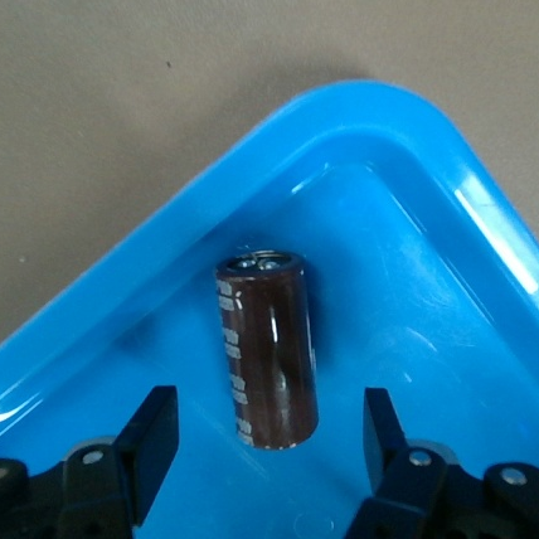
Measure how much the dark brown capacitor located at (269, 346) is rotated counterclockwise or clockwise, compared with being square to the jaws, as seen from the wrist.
CCW by 4 deg
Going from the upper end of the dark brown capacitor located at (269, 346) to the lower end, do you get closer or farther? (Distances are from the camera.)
Farther
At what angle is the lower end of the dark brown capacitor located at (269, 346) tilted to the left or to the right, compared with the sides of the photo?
Right by 7 deg
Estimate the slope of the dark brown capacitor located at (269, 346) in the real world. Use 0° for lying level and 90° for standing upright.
0 deg
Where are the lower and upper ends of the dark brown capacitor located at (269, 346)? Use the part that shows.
(282, 449) and (258, 251)
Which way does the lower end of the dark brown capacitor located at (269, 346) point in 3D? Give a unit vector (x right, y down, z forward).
(0.11, 0.96, 0.27)
